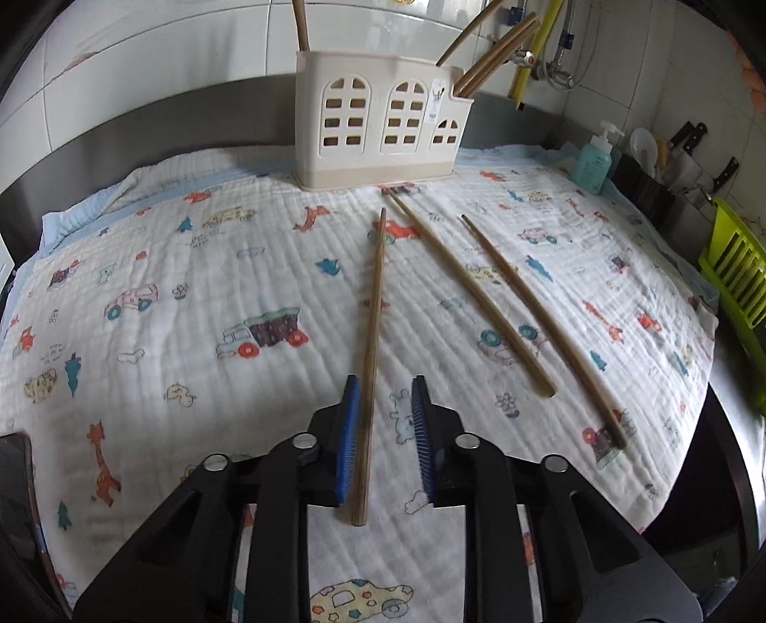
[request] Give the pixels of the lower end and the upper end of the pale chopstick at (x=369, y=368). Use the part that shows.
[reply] (x=358, y=526) and (x=384, y=207)
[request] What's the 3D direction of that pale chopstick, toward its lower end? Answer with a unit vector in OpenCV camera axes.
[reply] x=-0.05, y=0.76, z=-0.64
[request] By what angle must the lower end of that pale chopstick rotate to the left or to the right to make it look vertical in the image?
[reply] turn it right by 5°
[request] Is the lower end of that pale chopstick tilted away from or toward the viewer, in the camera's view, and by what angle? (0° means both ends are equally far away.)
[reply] toward by 40°
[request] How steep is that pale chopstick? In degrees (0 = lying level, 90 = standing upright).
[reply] 0°
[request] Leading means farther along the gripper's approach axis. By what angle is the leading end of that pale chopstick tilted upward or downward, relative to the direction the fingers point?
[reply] up by 34°
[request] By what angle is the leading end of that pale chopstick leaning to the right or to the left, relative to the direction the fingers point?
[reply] right by 3°
